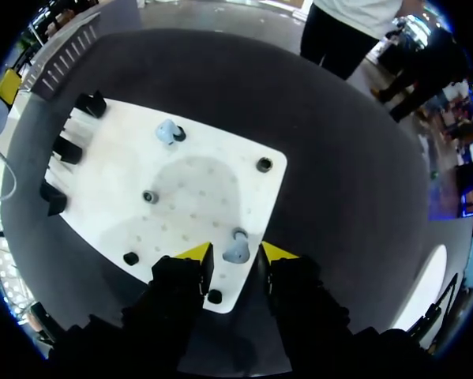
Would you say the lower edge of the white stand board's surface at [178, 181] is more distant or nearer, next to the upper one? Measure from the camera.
Nearer.
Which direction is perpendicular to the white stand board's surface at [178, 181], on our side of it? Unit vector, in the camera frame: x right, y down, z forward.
(0.06, -0.13, -0.99)
